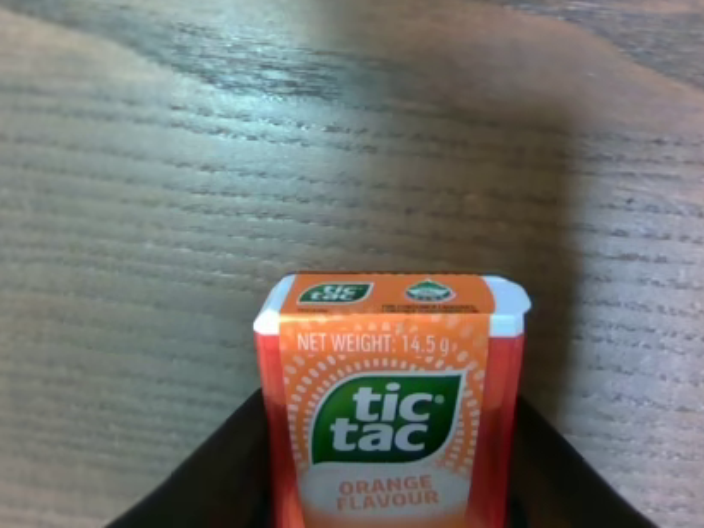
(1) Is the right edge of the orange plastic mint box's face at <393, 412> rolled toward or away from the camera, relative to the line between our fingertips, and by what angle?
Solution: away by 4°
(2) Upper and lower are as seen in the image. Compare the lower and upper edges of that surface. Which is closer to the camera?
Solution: upper
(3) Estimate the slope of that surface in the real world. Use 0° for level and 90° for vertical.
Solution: 2°
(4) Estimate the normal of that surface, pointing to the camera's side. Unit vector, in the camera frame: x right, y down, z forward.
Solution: x=-0.04, y=0.33, z=-0.94
